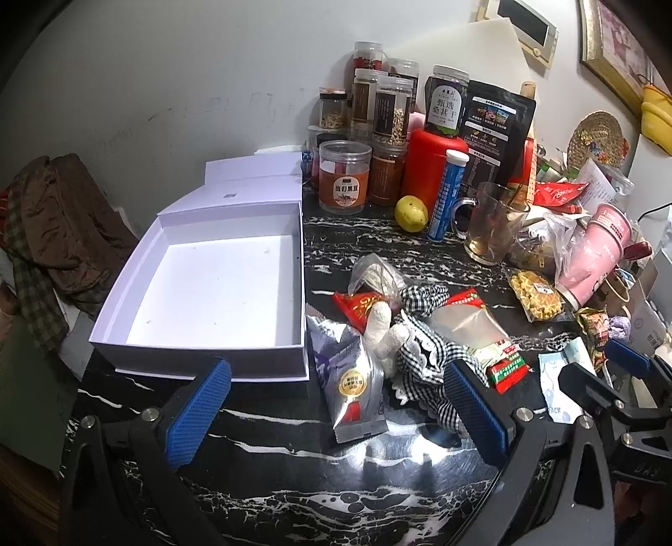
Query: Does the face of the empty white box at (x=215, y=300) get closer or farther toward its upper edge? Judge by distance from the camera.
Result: farther
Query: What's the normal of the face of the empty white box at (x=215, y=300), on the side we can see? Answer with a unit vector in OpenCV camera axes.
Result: x=0.06, y=-0.72, z=-0.69
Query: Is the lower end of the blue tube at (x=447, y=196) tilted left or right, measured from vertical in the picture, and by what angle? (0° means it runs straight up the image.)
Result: left by 16 degrees
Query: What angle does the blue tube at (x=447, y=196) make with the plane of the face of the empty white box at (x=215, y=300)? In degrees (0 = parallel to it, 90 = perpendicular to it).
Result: 89 degrees
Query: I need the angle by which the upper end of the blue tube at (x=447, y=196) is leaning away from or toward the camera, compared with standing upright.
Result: 0 degrees
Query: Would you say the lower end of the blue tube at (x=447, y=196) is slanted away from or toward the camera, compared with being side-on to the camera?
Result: away
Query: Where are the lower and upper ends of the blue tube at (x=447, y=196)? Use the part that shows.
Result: (x=433, y=241) and (x=459, y=151)
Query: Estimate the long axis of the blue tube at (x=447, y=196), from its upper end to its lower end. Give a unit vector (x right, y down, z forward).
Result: x=-0.04, y=0.73, z=0.69
